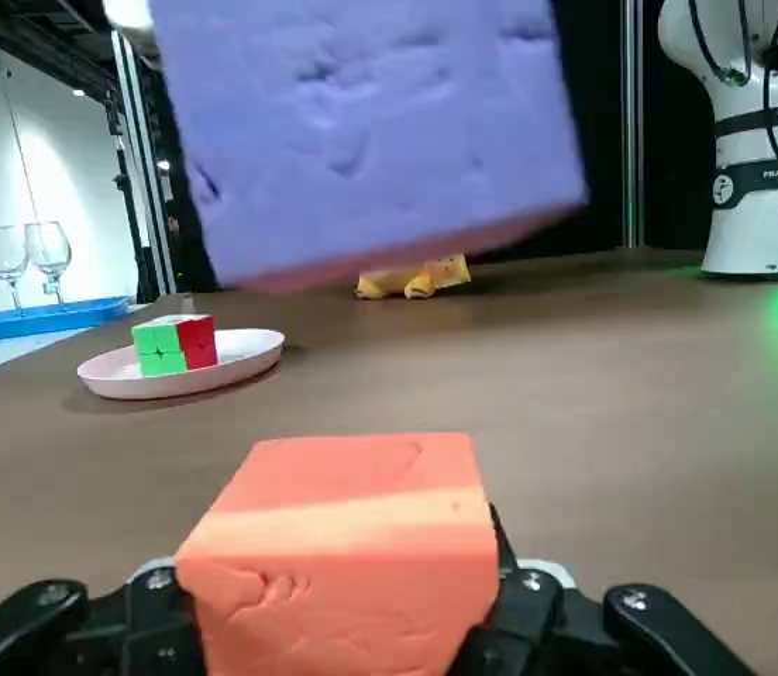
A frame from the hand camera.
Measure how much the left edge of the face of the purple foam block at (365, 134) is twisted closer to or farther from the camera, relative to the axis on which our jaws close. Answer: farther from the camera by 1°
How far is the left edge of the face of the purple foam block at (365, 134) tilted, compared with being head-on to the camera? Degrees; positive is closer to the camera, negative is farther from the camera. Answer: -5
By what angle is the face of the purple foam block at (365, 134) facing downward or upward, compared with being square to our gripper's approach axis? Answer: upward by 6°
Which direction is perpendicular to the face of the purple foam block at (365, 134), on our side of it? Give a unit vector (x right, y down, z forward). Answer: [-0.05, 0.01, -1.00]
